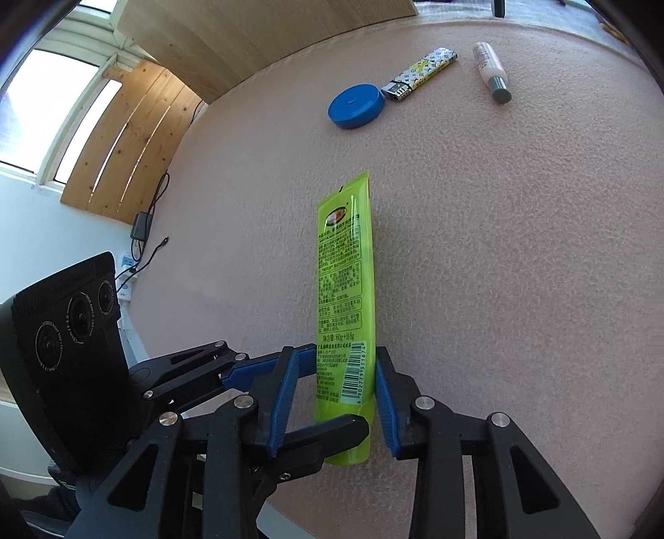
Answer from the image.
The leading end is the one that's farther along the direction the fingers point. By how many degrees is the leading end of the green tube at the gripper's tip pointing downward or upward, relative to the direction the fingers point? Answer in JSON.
{"direction": "up", "degrees": 58}

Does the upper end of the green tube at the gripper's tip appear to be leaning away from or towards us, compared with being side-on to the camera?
Away.

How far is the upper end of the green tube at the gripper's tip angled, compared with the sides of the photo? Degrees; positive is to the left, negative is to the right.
0

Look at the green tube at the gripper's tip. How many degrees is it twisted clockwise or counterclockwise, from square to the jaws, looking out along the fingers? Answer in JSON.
{"direction": "none", "degrees": 0}

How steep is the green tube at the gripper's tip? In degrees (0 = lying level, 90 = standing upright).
4°.

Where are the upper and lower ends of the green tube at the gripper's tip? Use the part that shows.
(343,170) and (345,428)

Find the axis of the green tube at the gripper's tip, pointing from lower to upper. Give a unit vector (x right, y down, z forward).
[0.01, -0.93, 0.36]

